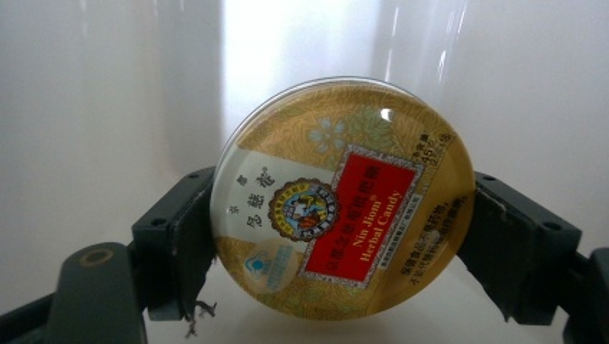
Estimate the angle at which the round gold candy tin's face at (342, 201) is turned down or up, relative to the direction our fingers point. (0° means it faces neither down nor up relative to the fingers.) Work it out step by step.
Normal (right, down, forward): x=0.06, y=0.35, z=-0.93
Fingers: x=-0.01, y=-0.31, z=0.95
Result: Down by 3°

